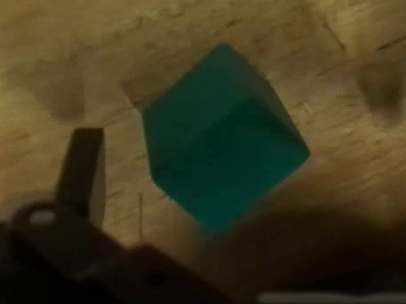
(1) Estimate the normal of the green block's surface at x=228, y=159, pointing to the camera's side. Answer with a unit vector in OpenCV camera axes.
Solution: (0.10, 0.44, -0.89)
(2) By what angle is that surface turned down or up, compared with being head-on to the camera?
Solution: 27 degrees down.
